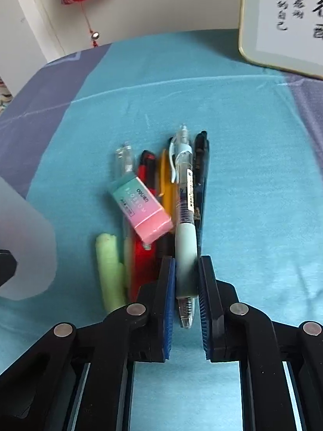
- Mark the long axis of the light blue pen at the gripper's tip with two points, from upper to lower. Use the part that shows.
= (180, 125) and (189, 328)
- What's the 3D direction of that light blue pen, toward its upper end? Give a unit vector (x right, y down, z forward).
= (0.00, -0.90, 0.43)
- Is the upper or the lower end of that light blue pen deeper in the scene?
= Upper.
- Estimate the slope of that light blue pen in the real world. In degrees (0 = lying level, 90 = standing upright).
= 2°.
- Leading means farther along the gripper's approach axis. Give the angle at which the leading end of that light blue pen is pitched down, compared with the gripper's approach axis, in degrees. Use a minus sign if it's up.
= -46
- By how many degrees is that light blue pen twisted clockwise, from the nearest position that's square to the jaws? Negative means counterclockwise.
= -3
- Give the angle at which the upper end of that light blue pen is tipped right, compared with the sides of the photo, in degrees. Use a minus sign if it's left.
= -3
